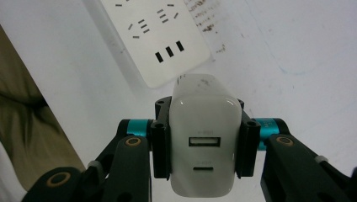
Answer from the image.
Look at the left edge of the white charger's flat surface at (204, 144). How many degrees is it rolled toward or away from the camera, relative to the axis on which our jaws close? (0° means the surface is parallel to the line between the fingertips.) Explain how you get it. Normal (right, down, forward): x=0.00, y=0.29, z=-0.96
Line between the fingertips: x=1.00, y=0.01, z=0.01
Result: 0 deg
